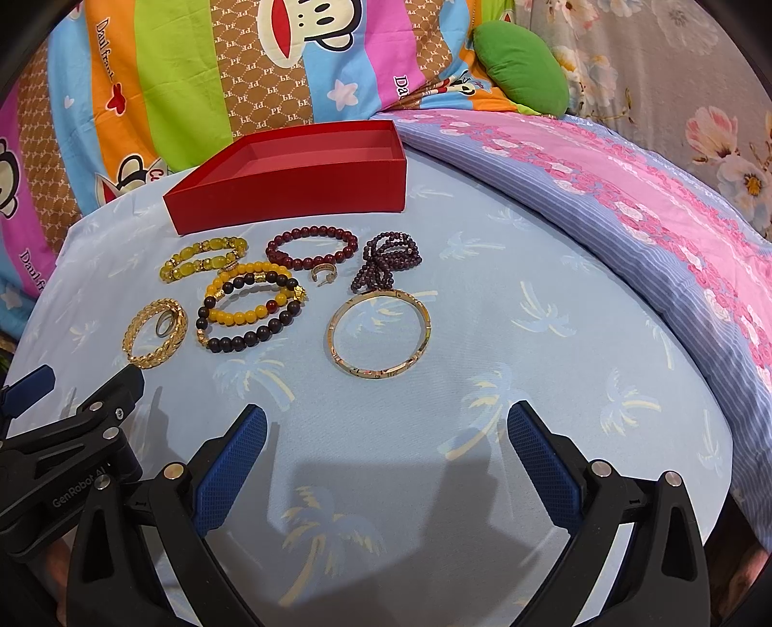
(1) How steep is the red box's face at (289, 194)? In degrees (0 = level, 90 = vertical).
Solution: 88 deg
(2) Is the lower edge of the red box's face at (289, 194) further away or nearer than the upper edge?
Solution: further away
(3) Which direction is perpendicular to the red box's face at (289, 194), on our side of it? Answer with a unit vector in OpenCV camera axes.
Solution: [0.04, 0.75, -0.66]
